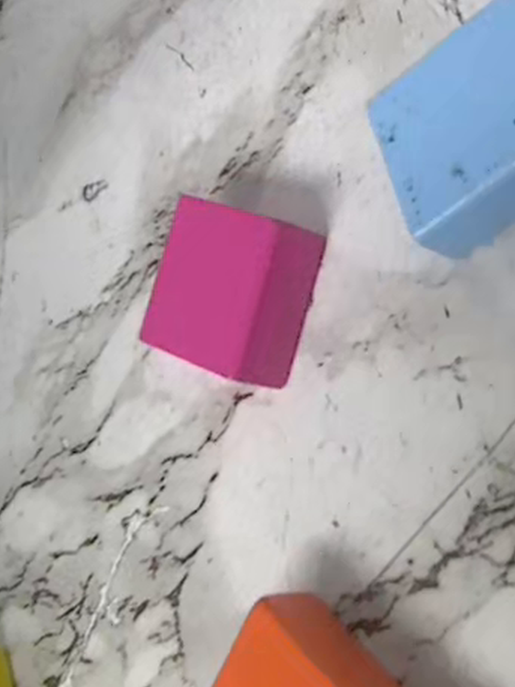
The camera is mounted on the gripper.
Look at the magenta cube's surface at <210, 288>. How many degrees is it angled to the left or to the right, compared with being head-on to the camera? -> left by 47°
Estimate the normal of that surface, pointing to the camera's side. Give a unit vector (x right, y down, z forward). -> (-0.69, -0.14, -0.71)
